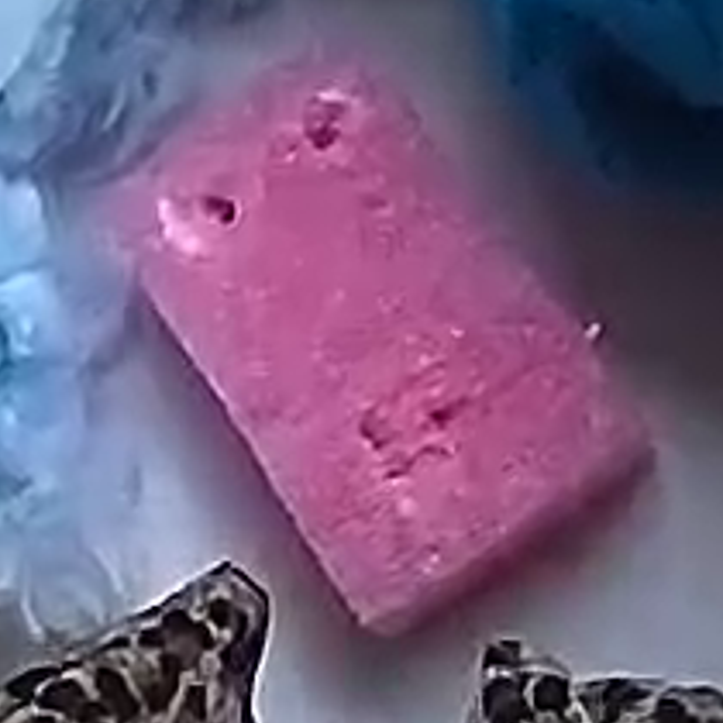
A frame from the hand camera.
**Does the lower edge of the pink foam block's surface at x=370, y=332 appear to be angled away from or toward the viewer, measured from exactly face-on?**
toward

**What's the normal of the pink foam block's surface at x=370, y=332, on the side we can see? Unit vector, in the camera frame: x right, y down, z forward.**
[-0.20, -0.27, -0.94]

